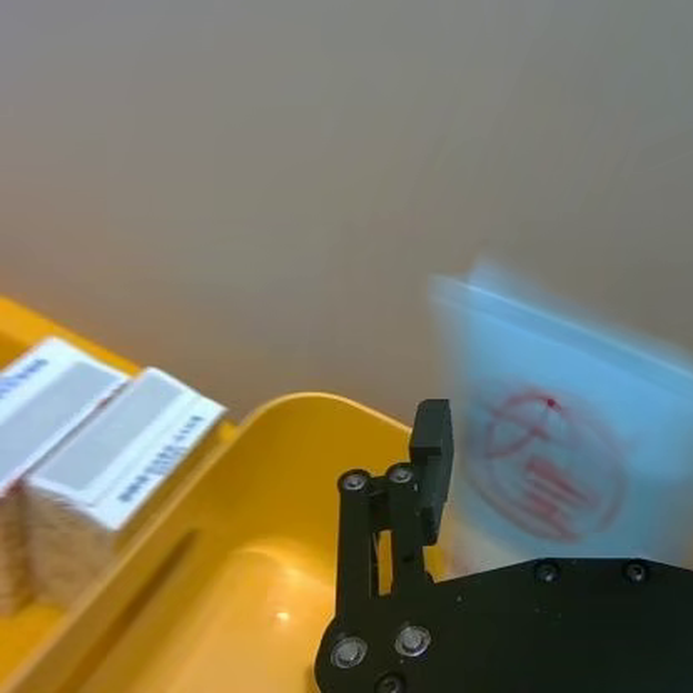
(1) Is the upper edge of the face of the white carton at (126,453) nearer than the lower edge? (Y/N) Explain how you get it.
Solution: Normal (right, down, forward): x=0.23, y=-0.62, z=-0.75
Result: N
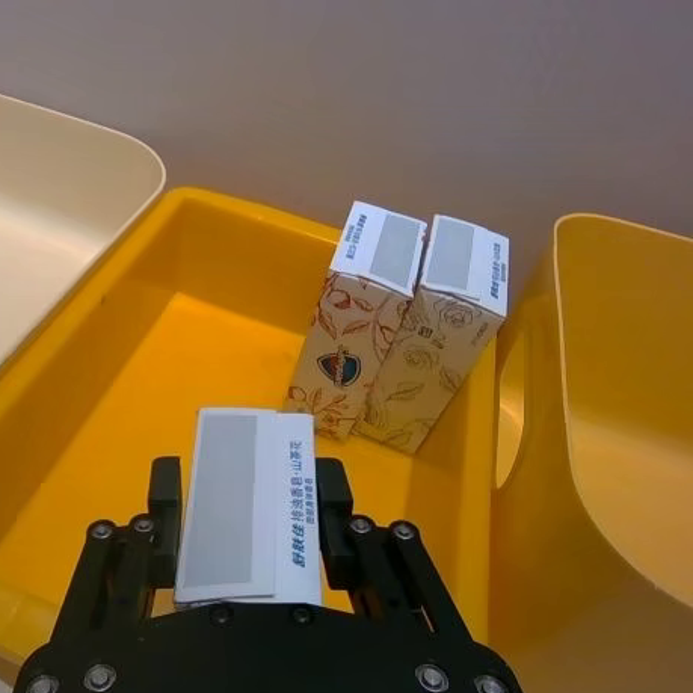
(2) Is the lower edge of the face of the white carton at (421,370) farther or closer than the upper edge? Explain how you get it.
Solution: Normal (right, down, forward): x=-0.20, y=0.65, z=-0.74
Result: farther
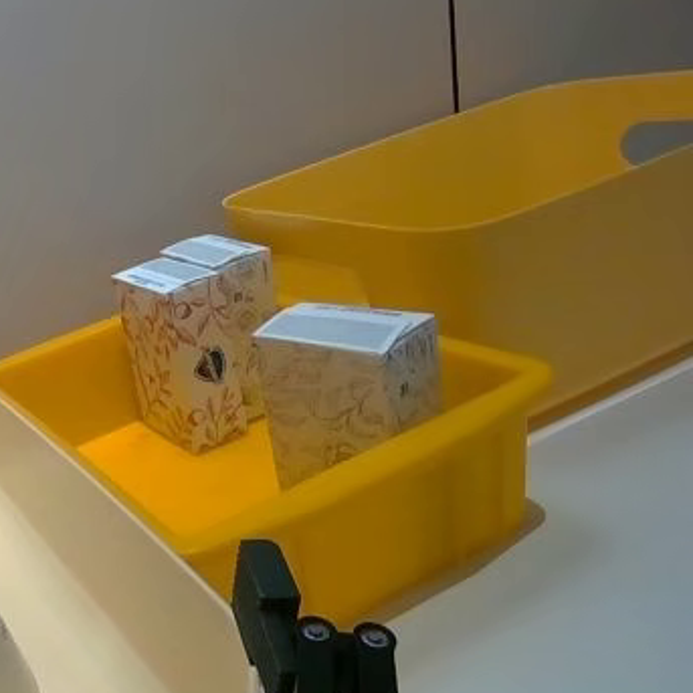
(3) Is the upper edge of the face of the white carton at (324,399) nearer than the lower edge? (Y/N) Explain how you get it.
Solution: Normal (right, down, forward): x=-0.55, y=0.43, z=-0.72
Result: Y
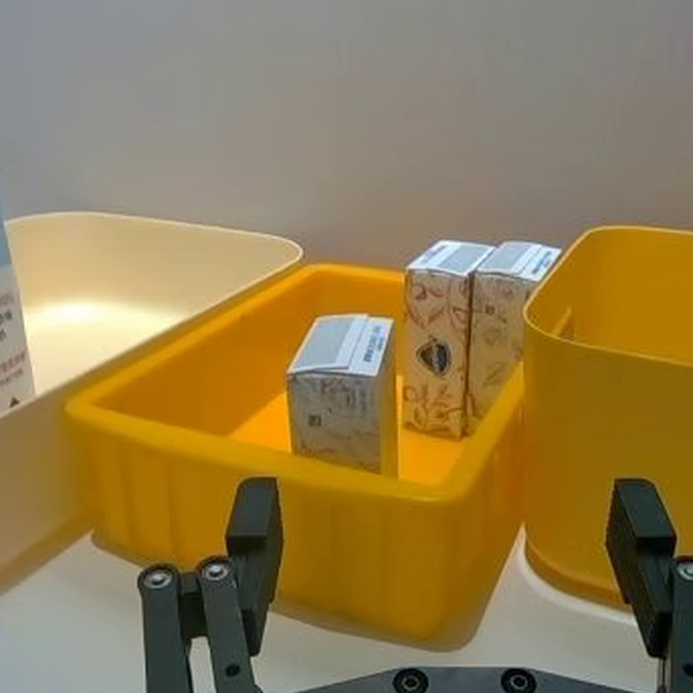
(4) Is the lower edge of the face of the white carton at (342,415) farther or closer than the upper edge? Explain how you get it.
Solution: Normal (right, down, forward): x=-0.21, y=0.37, z=-0.91
Result: farther
